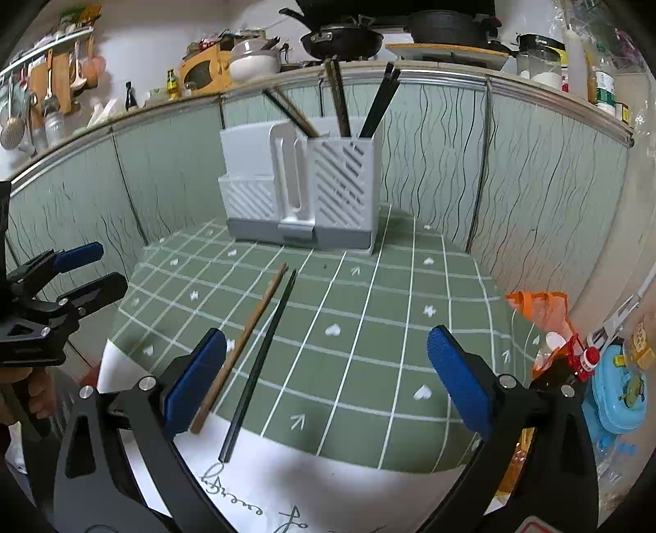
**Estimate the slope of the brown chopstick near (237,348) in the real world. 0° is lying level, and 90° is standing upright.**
1°

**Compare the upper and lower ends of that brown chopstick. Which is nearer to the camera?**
lower

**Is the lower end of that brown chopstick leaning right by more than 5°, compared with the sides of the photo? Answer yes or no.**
no

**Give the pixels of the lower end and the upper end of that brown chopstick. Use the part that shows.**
(192,433) and (287,263)

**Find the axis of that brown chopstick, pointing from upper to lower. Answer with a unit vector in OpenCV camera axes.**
[-0.26, 0.62, -0.74]

